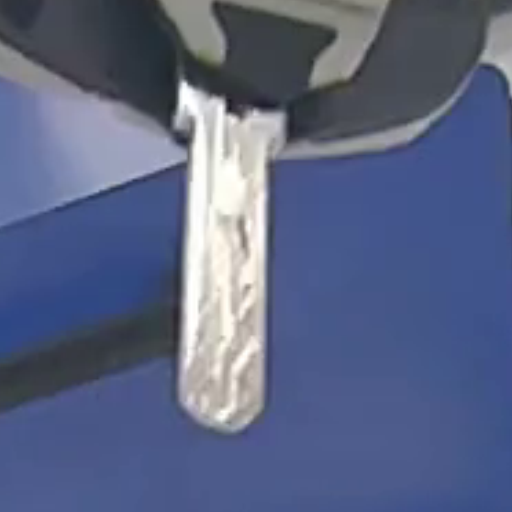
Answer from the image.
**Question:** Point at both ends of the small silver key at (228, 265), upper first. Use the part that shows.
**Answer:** (244, 82) and (213, 430)

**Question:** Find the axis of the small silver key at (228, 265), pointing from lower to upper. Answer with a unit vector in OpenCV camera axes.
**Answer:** [0.07, -0.96, 0.26]

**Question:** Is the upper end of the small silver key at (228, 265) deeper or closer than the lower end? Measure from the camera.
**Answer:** deeper

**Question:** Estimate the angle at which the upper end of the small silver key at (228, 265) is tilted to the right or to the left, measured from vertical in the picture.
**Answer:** 5° right

